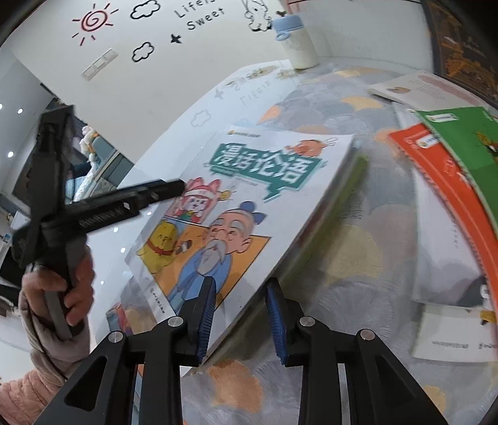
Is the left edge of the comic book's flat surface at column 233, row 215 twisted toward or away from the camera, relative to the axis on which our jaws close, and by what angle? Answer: Away by 30°.
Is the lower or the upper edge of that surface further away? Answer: Upper.
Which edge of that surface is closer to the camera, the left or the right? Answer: Right.
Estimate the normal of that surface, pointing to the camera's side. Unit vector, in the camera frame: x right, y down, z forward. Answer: [-0.45, -0.51, -0.73]
